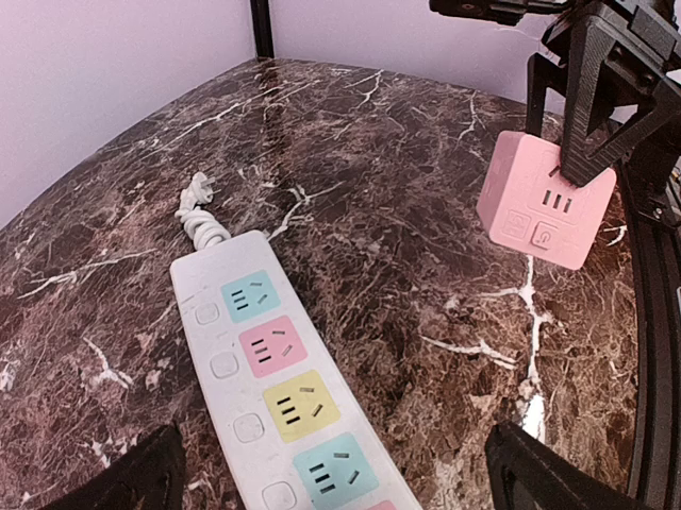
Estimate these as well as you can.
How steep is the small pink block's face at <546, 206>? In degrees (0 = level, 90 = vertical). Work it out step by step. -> Normal (right, down, forward): x=-0.26, y=0.34, z=-0.90
Up: x=-0.02, y=-0.68, z=-0.74
Result: 64 degrees
